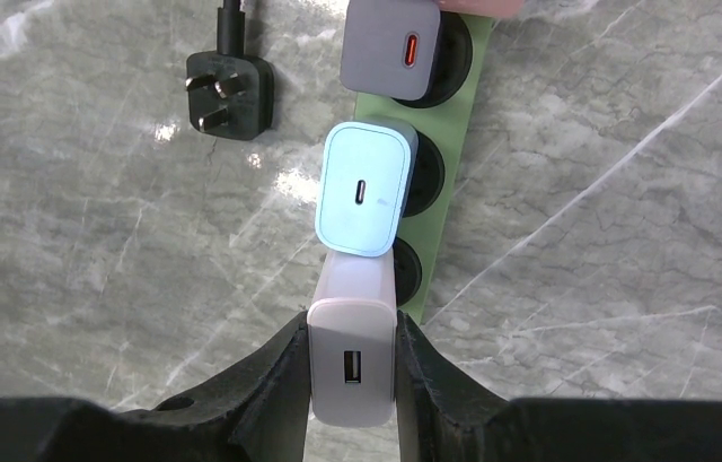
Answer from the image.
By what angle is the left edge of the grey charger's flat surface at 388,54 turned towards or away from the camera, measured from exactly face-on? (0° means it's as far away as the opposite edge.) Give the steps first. Normal (right, down, forward): x=-0.19, y=0.32, z=-0.93
Result: 8° away
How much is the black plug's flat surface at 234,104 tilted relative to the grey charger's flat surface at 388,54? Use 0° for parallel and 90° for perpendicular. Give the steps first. Normal (right, down, forward): x=-0.16, y=0.40, z=-0.90
Other normal: x=-0.19, y=0.32, z=-0.93
Result: 5°
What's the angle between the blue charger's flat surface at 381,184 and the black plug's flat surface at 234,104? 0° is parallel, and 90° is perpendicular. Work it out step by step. Normal (right, down, forward): x=-0.20, y=0.28, z=-0.94
Other normal: x=-0.16, y=0.40, z=-0.90
Result: 8°
